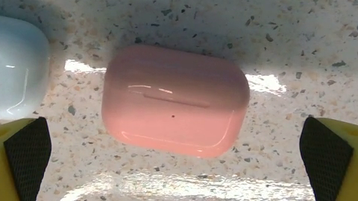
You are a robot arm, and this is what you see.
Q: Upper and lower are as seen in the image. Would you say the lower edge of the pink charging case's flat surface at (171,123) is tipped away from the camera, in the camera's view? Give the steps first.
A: Normal (right, down, forward): x=-0.03, y=0.37, z=-0.93
Result: yes
